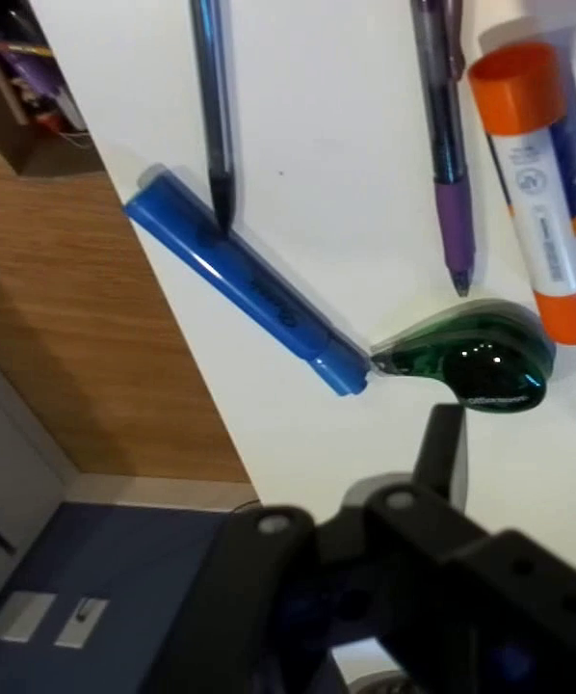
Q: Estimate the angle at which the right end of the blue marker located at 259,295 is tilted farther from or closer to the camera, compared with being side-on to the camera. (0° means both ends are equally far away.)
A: 14 degrees farther from the camera.
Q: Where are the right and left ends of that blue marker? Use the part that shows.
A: 365,387 and 140,191
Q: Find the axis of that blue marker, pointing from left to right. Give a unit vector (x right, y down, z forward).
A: x=0.71, y=0.64, z=0.30
